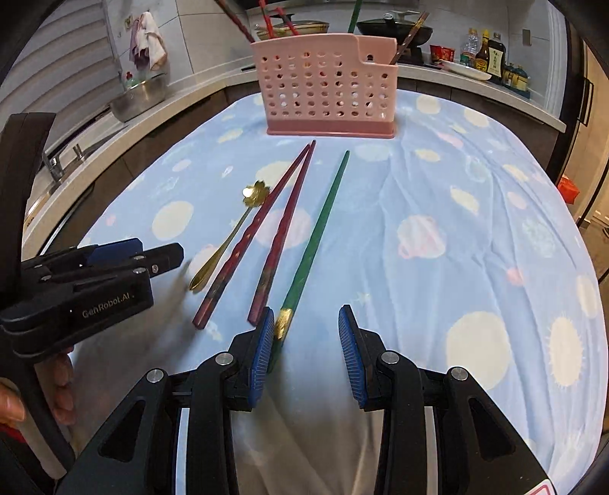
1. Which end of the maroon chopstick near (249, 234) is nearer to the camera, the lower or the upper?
lower
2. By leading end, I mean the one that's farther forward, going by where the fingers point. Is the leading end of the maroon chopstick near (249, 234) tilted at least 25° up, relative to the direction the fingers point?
yes
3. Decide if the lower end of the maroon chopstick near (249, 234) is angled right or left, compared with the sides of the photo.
left
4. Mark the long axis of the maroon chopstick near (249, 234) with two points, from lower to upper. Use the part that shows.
(196, 328) and (309, 144)
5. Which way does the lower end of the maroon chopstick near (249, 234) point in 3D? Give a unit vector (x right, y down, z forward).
x=-0.31, y=0.75, z=-0.59
